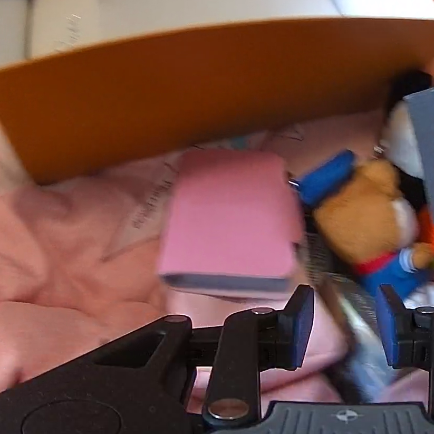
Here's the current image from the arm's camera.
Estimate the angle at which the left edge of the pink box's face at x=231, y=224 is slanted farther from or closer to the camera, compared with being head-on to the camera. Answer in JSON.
{"direction": "farther", "degrees": 2}
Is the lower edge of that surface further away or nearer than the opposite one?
Nearer.
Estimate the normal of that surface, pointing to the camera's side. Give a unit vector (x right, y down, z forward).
[-0.05, -0.70, -0.72]
